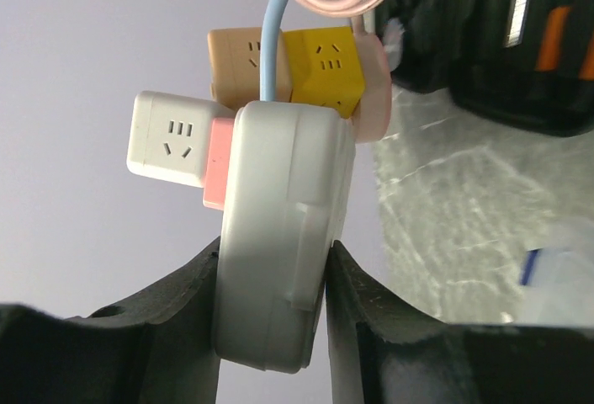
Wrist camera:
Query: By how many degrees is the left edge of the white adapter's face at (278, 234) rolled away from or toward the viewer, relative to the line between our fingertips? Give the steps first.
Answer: Normal (right, down, forward): (-0.08, 0.04, -1.00)
Line between the fingertips: (1.00, 0.01, 0.00)
Result: 5° away from the viewer
